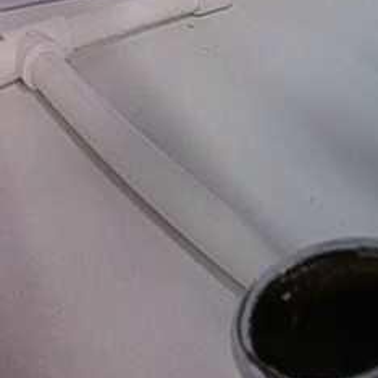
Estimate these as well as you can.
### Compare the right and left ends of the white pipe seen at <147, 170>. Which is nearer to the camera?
The right end.

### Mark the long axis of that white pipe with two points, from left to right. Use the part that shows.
<33, 55> and <270, 273>

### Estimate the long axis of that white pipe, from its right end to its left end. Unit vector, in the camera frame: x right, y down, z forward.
(-0.63, -0.51, 0.59)

